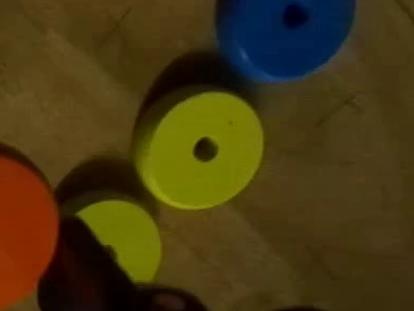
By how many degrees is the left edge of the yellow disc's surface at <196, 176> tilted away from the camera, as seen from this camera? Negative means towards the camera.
-29
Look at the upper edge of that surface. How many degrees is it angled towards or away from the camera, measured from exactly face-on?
Towards by 18 degrees.
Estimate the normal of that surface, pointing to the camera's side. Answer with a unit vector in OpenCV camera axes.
(0.48, 0.25, -0.84)
